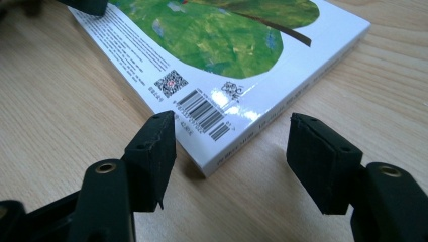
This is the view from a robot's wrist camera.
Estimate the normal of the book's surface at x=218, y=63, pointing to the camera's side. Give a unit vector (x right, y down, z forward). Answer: (-0.11, -0.44, -0.89)
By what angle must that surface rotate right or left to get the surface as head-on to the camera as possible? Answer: Turn it 7° right.
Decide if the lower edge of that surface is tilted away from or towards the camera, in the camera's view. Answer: Towards the camera.
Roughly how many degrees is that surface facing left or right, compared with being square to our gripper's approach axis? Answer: 10° left.
